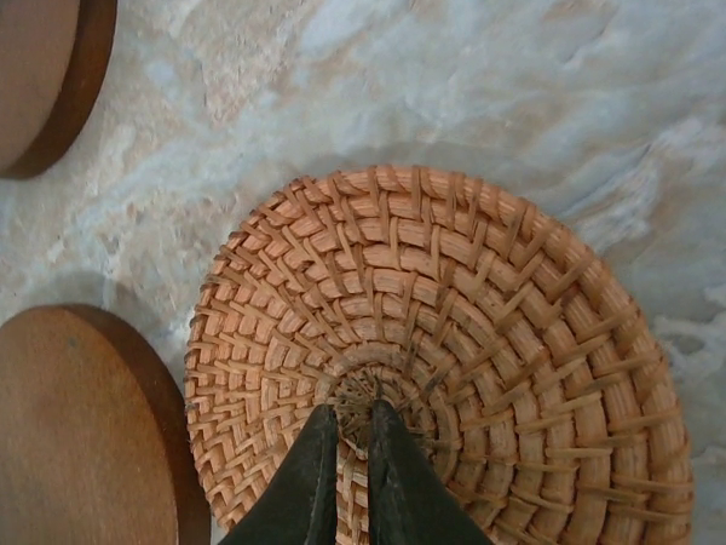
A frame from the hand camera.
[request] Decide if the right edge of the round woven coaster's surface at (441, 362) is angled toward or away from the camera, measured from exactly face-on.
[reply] toward
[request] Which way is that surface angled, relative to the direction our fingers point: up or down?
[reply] up
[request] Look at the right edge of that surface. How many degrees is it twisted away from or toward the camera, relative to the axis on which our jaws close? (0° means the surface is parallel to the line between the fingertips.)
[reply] 30° toward
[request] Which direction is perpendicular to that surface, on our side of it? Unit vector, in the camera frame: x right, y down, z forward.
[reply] x=-0.47, y=0.06, z=-0.88
